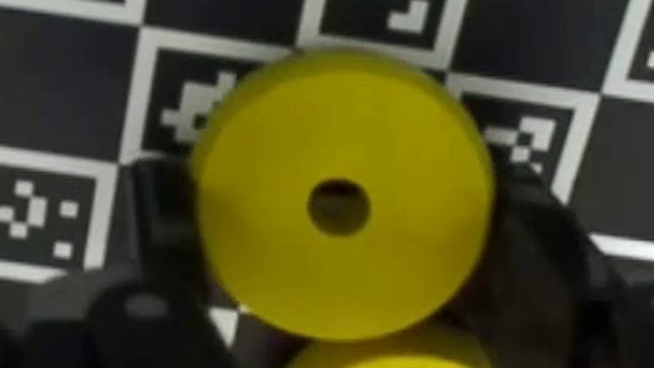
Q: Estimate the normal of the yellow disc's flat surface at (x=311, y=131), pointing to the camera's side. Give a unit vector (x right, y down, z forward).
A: [0.06, 0.28, -0.96]
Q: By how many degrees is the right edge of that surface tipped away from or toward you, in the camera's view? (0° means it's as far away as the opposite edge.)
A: 3 deg away
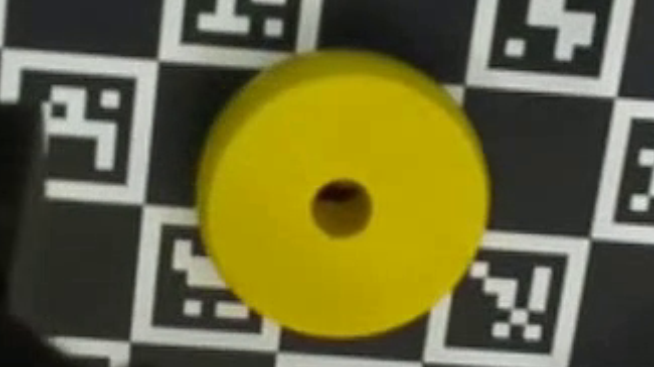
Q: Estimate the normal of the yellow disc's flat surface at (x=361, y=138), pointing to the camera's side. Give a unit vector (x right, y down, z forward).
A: [0.13, 0.40, -0.91]
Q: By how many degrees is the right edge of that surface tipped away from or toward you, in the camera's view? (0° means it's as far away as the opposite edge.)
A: 9 deg away
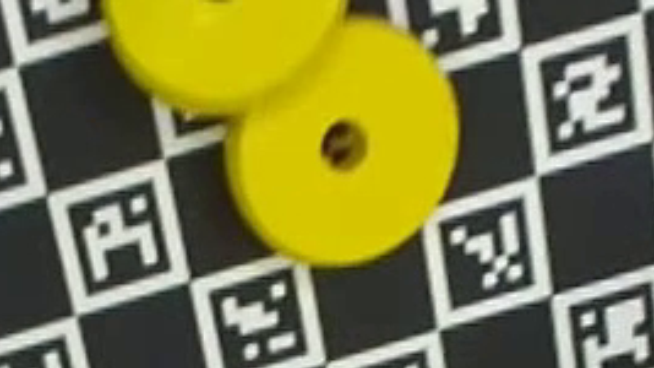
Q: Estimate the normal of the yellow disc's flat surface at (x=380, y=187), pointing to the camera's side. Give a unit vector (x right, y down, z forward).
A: [0.29, 0.10, -0.95]
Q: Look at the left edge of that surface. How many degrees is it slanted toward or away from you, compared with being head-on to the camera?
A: 18 deg toward
